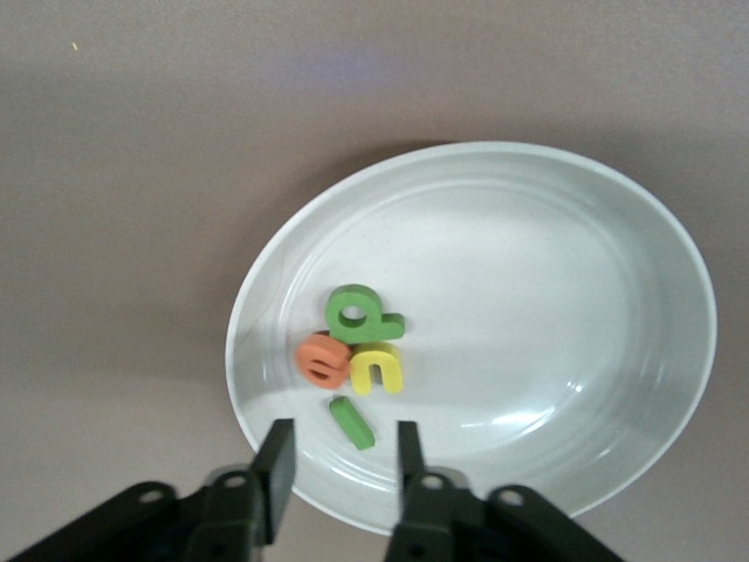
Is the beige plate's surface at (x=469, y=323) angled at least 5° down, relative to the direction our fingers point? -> yes
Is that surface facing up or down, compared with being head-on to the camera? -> down
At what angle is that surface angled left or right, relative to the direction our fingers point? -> 1° left
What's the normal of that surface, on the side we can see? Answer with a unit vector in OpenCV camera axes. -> [0.00, 0.43, -0.90]
